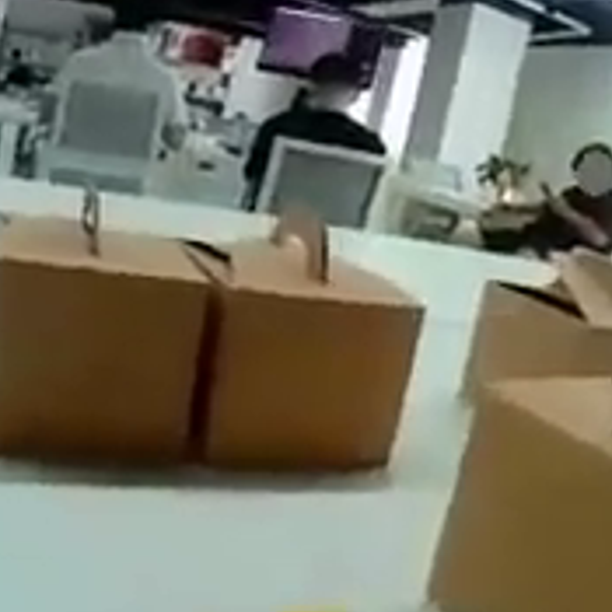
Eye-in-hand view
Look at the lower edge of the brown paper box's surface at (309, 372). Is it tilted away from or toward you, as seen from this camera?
away
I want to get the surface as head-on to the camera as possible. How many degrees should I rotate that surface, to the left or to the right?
turn it left by 24°
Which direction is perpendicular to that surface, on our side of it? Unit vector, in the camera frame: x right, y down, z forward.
(0.37, 0.30, -0.88)
